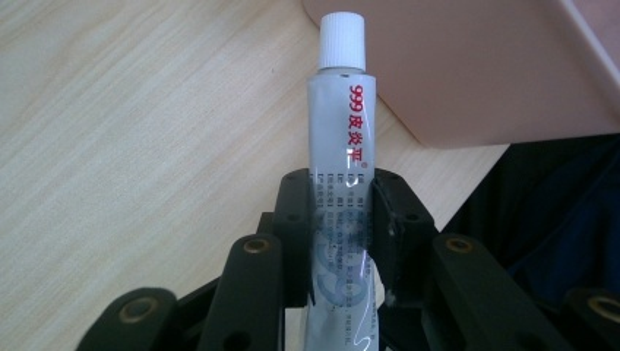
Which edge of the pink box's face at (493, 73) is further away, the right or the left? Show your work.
Normal (right, down, forward): x=-0.67, y=0.73, z=-0.13
Result: The left edge.
